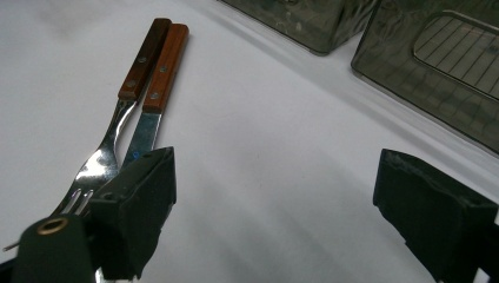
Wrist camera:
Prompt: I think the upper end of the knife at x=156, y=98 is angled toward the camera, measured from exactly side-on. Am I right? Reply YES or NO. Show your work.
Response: Ends: upper x=182, y=24; lower x=130, y=171
Axis, lower to upper (right, down, forward): (0.06, -0.84, 0.54)
Result: NO

